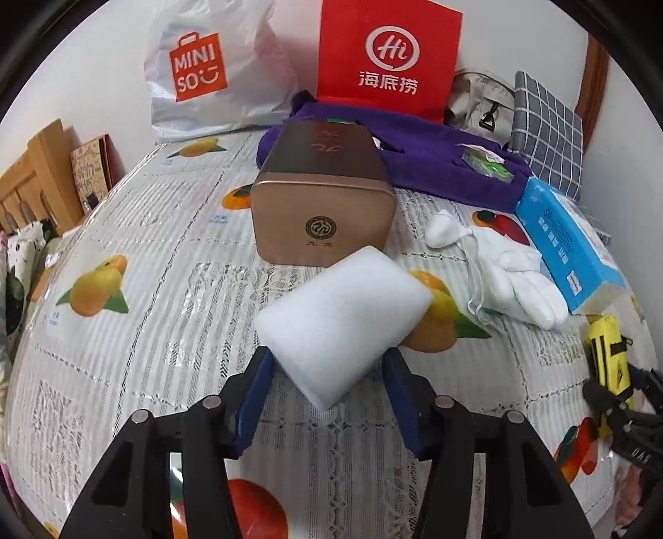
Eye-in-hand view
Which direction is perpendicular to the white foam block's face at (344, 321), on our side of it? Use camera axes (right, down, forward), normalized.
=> (0.09, -0.59, -0.80)
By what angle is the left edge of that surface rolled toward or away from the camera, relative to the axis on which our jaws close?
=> toward by 4 deg
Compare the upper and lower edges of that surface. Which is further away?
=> upper
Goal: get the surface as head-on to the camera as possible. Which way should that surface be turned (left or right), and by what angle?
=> turn it left by 9 deg
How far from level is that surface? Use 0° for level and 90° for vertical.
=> 5 deg
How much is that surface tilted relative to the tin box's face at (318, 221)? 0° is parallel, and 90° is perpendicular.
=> 83 deg
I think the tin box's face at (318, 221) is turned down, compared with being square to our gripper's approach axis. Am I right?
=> yes
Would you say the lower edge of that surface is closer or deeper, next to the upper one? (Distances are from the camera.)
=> deeper
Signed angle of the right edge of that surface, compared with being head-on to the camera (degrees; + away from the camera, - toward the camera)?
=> -2
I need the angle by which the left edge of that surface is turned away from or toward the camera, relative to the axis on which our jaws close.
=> away by 1 deg
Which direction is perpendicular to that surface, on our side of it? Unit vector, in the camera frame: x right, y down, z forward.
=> (0.00, 0.72, -0.69)
